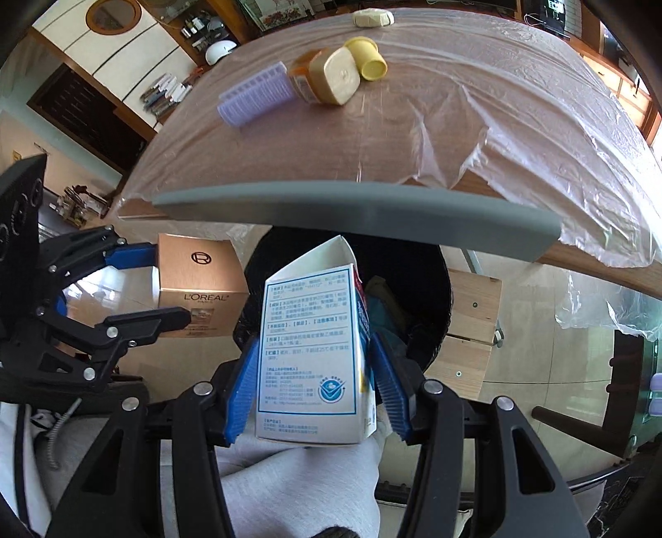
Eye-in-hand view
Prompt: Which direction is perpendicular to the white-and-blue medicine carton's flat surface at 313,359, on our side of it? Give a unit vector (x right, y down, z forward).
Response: x=-0.30, y=-0.48, z=-0.82

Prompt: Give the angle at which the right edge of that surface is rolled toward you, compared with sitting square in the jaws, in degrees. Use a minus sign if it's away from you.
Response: 20

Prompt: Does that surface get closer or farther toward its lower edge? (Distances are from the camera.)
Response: Closer.

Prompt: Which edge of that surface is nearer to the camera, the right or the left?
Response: Right.

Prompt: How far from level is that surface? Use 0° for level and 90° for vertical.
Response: 9°.

